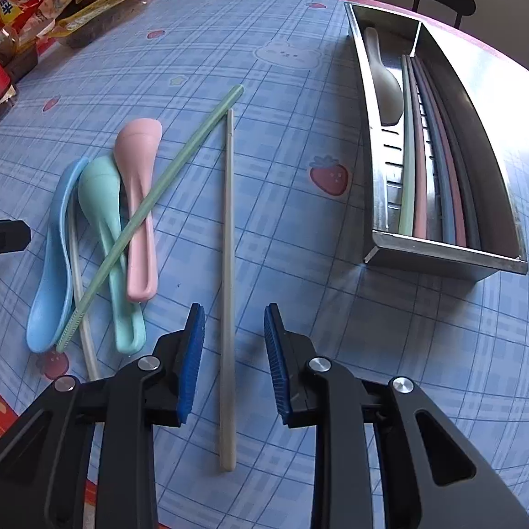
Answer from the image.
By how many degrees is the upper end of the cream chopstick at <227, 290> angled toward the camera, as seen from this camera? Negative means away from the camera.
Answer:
-21
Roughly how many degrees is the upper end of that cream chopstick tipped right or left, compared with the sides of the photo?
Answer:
0 degrees
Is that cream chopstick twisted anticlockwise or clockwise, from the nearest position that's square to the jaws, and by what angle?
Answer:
0 degrees
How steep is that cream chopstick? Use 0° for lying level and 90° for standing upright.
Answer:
0 degrees
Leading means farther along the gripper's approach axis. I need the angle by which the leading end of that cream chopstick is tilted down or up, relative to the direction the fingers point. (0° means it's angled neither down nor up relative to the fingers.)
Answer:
up by 52 degrees
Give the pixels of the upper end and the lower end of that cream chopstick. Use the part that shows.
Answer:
<229, 108> and <227, 470>
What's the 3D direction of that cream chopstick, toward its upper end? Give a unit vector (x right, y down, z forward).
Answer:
x=-0.04, y=-0.95, z=0.31
